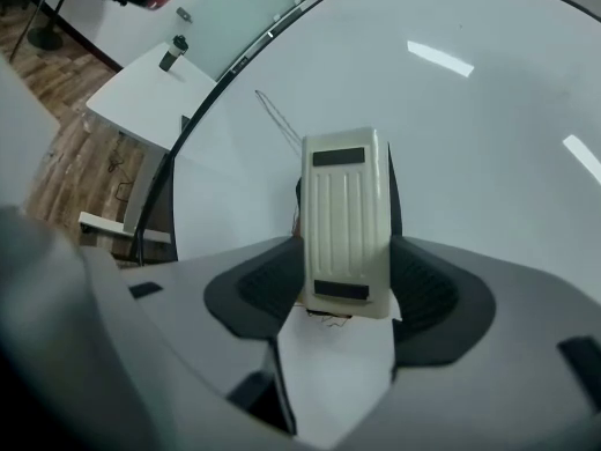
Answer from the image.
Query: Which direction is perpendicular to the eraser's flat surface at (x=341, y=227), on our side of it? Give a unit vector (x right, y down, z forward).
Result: (-0.47, 0.10, -0.88)
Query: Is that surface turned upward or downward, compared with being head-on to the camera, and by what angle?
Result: 7 degrees down
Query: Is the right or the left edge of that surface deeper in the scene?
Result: left
